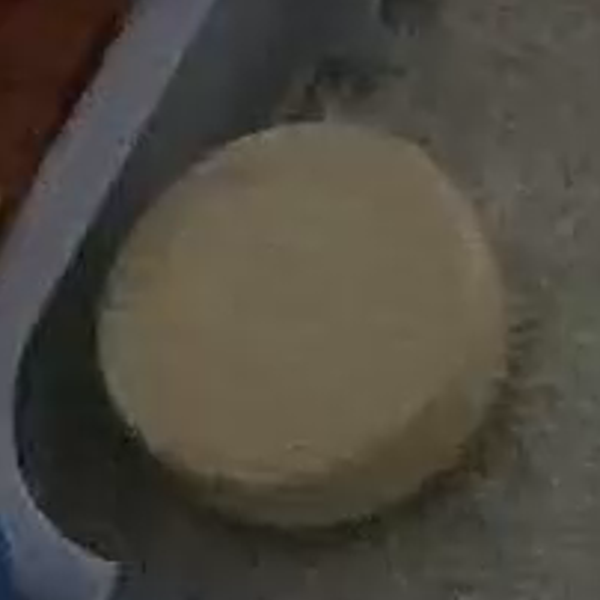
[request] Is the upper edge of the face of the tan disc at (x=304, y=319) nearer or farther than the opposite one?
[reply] Farther.
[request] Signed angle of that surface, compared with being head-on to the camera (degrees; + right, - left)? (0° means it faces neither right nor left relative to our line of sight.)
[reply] -17
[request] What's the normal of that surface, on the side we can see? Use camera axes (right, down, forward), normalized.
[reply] (-0.27, -0.39, -0.88)
